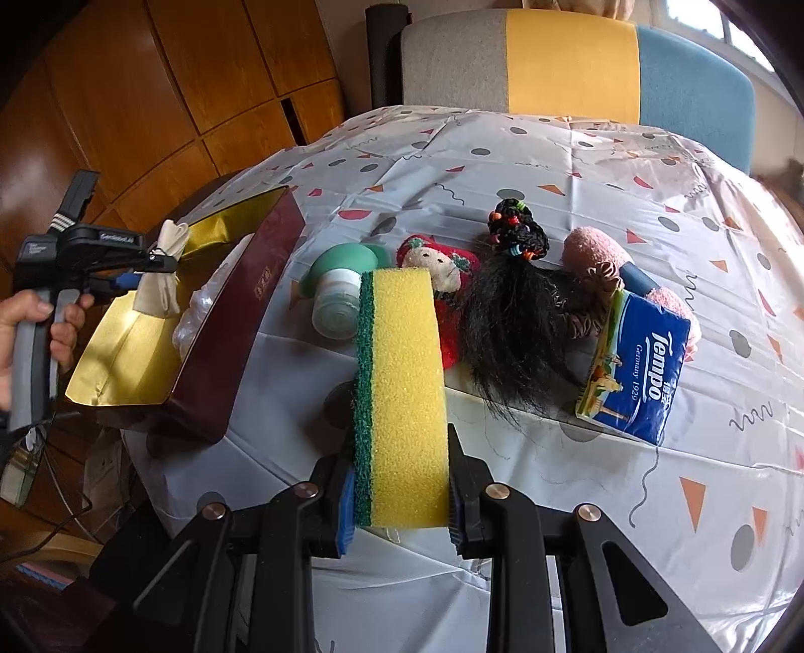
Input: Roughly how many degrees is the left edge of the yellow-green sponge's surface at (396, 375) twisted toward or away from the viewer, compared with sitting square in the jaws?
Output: away from the viewer by 2°
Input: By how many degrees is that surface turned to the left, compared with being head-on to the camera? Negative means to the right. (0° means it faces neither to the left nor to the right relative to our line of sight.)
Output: 3
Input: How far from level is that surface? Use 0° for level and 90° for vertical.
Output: 10°
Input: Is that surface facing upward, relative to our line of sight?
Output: yep
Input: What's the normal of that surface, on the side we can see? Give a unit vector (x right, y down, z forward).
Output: x=-0.03, y=-0.56, z=-0.83
